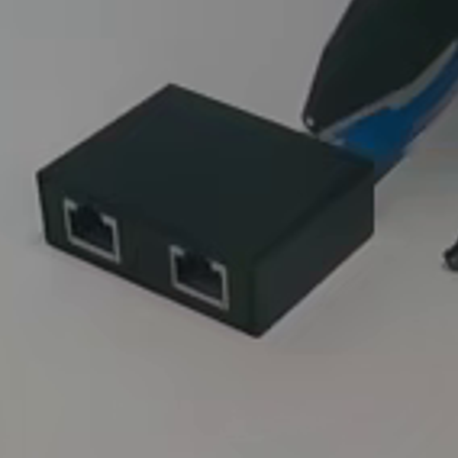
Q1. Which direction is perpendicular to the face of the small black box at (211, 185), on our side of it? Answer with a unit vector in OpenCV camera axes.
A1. [-0.08, -0.80, -0.60]

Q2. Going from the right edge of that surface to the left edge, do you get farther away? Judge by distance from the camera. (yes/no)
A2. Yes

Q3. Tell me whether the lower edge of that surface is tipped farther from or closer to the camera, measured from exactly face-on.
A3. Closer to the camera

